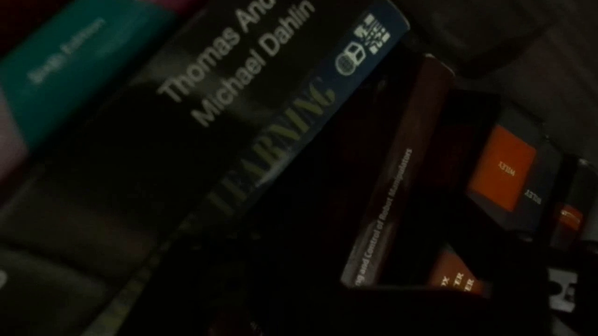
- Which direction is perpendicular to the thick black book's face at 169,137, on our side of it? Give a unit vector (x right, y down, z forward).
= (0.33, 0.03, -0.94)
